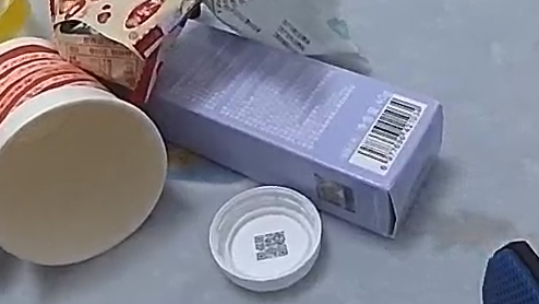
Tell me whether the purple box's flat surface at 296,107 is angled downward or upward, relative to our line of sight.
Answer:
up
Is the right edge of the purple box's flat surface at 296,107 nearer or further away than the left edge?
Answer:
nearer
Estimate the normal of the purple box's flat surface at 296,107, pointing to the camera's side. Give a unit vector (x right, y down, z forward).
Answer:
x=-0.16, y=-0.60, z=-0.78
